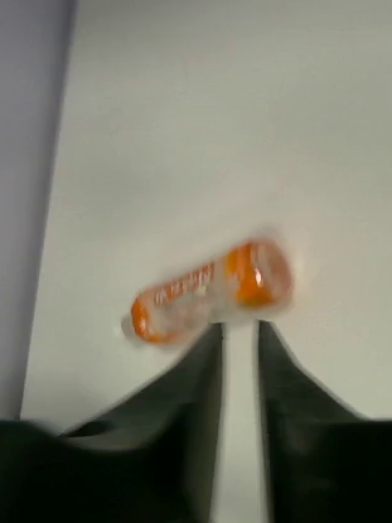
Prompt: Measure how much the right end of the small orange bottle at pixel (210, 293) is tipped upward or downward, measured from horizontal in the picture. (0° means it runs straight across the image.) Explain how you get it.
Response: Ends: right (286, 259); left (133, 328)
Result: 24 deg upward.

